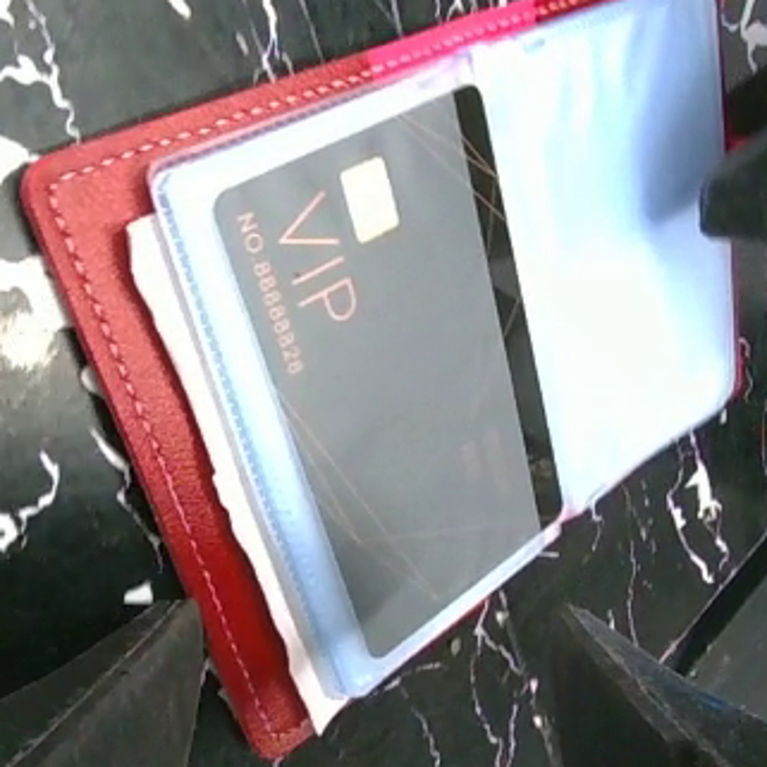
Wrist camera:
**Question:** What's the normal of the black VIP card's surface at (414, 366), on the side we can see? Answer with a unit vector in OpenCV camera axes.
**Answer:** x=0.63, y=0.12, z=-0.77

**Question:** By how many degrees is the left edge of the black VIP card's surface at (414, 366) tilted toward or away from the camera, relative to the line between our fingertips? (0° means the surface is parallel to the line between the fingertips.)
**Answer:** 39° toward the camera.

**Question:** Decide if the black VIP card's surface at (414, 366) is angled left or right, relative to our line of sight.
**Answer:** Right.

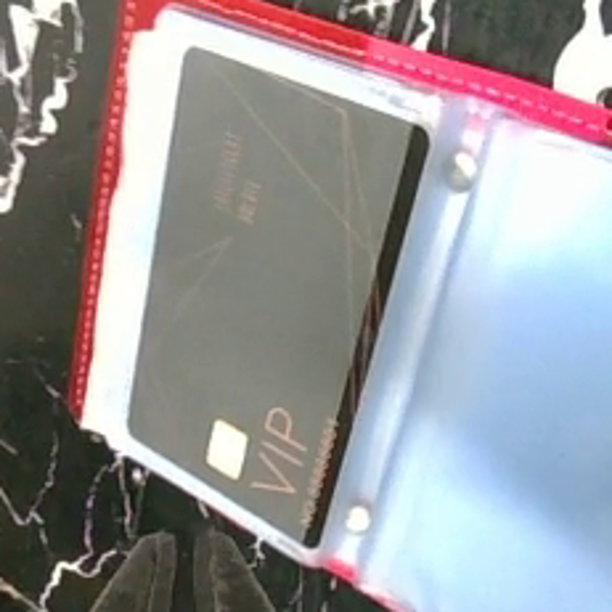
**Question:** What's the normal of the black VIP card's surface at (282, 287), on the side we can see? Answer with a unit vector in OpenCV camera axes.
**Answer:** x=-0.57, y=0.21, z=-0.79

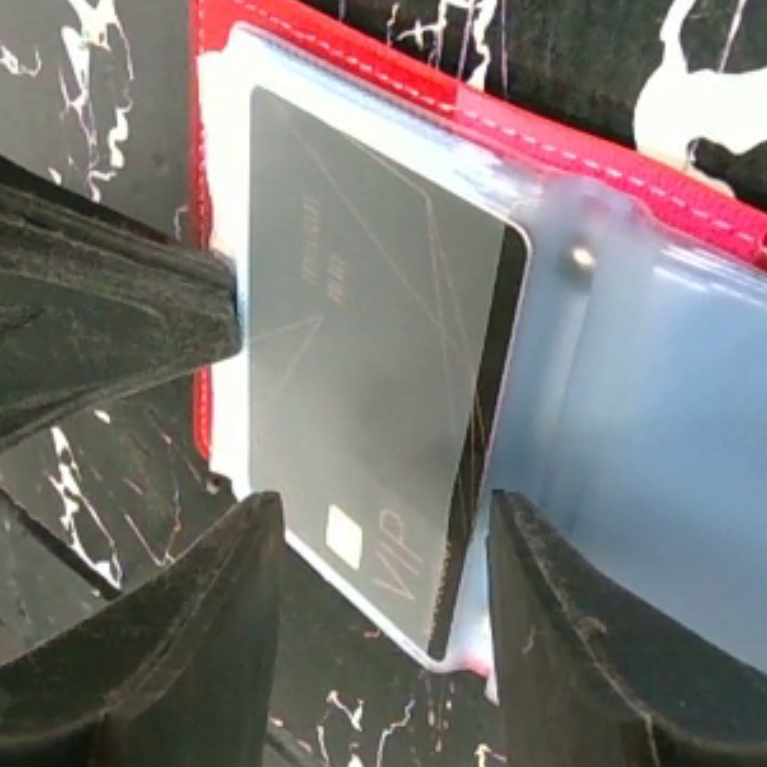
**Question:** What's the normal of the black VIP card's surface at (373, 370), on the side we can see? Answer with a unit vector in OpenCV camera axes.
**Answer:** x=-0.70, y=0.37, z=-0.62

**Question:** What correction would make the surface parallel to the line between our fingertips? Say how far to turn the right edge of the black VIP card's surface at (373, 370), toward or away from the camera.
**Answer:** Turn it 44° away from the camera.

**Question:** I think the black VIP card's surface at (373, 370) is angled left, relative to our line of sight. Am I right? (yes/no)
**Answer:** Yes.

